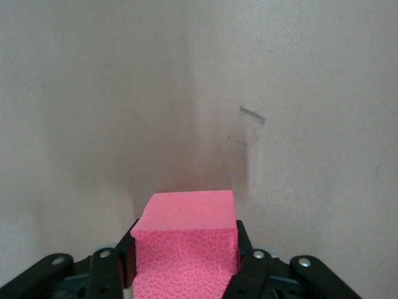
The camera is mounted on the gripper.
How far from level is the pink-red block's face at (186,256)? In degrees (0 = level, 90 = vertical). 5 deg
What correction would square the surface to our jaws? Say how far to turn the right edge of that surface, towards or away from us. turn it away from us by 5 deg
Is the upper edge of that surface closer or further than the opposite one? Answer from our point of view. closer
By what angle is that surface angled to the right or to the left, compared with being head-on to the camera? left by 9 deg
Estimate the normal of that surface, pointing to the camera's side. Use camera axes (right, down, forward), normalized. (-0.10, 0.08, -0.99)
